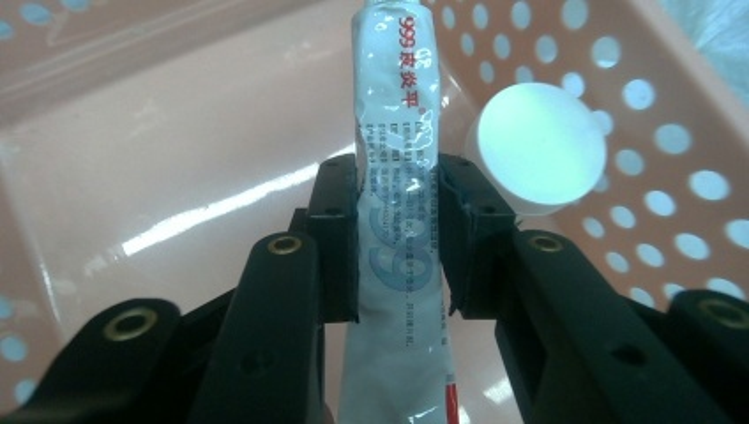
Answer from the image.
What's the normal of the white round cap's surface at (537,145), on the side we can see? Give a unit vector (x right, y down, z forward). x=0.04, y=-0.23, z=-0.97
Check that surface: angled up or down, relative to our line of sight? up
